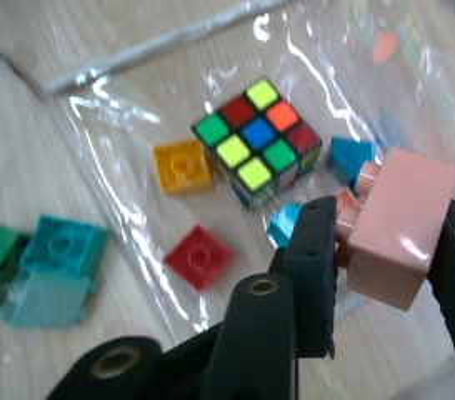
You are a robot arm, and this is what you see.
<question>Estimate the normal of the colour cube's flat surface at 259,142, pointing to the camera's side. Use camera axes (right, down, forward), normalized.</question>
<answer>(-0.13, -0.21, -0.97)</answer>
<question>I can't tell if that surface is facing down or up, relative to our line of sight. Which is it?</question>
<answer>up</answer>
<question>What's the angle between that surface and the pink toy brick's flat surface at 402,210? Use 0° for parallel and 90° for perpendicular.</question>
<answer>23 deg</answer>
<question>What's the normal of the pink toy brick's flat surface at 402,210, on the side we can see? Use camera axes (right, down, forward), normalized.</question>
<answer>(-0.27, -0.55, -0.79)</answer>
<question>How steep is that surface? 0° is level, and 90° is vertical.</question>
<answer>24 deg</answer>
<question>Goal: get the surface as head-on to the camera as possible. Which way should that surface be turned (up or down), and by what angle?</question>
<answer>turn it down by 32 deg</answer>
